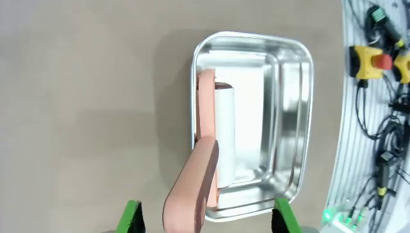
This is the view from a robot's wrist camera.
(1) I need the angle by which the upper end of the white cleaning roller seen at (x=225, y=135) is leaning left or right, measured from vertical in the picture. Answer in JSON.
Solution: {"direction": "left", "degrees": 2}
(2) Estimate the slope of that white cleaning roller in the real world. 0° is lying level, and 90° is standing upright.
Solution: 0°
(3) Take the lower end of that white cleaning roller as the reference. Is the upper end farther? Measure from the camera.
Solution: No
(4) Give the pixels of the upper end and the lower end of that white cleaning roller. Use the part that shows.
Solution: (x=223, y=82) and (x=227, y=187)
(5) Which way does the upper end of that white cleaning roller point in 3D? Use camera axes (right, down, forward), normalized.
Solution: x=-0.06, y=-0.98, z=-0.19
